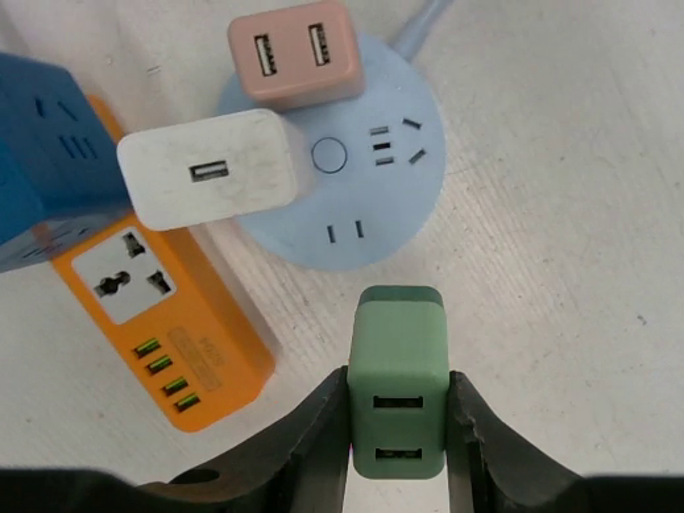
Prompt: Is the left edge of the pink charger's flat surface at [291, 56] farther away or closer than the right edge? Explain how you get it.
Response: Normal (right, down, forward): x=-0.10, y=0.16, z=-0.98
Result: farther away

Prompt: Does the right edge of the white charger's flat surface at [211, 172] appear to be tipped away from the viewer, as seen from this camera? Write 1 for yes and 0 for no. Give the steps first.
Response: Normal (right, down, forward): x=-0.08, y=0.16, z=-0.98
Result: 0

